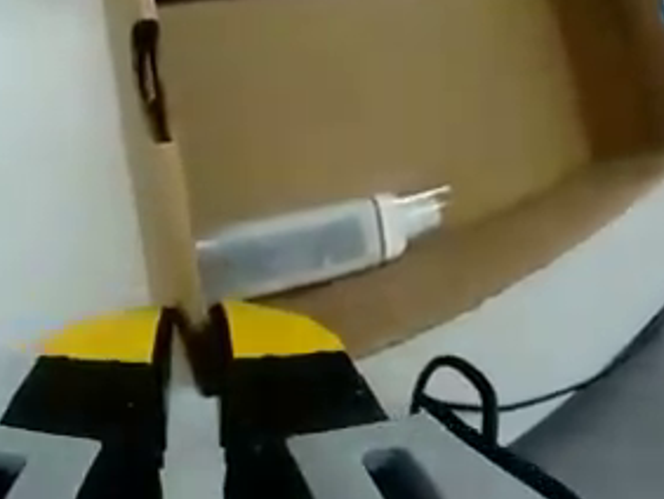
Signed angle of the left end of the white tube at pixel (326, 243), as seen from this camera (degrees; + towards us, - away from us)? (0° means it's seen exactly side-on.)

30

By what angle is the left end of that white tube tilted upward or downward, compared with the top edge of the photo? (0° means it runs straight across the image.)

Down by 16 degrees

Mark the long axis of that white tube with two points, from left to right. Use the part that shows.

(200, 275) and (450, 203)

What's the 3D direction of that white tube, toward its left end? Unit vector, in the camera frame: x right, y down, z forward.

x=-0.85, y=0.24, z=-0.47

